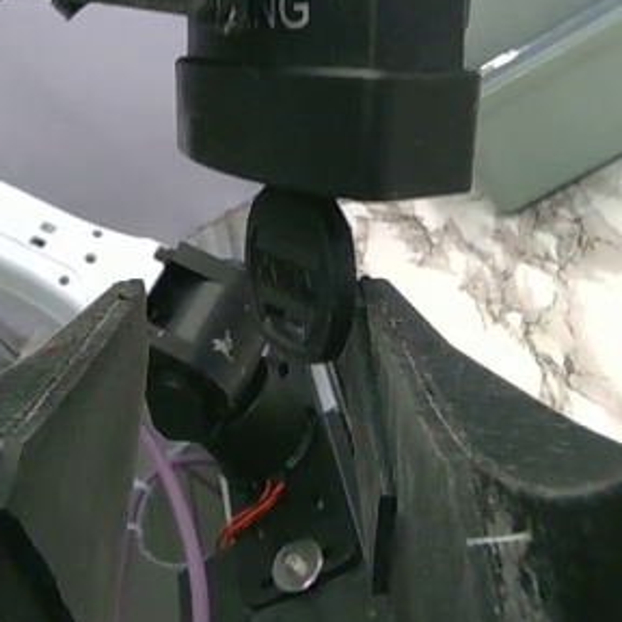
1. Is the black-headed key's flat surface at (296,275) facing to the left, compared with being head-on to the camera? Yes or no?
Yes
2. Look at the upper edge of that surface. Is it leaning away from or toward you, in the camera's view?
Toward
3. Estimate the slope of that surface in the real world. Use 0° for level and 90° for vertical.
60°
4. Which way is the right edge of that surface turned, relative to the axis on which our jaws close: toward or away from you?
Toward
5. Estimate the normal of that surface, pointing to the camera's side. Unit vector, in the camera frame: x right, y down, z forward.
x=-0.77, y=0.31, z=-0.56
